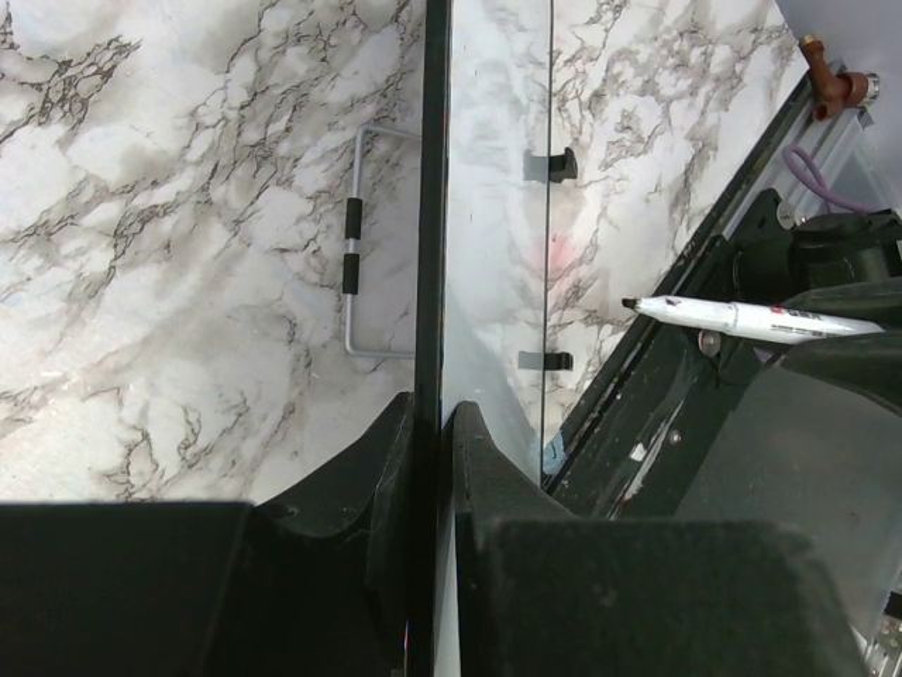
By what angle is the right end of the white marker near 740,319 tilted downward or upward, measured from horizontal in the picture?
down by 7°
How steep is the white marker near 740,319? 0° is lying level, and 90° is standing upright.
33°
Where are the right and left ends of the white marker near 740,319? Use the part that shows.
881,336 and 622,305
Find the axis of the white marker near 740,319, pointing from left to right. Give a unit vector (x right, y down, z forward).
[0.99, 0.12, -0.10]
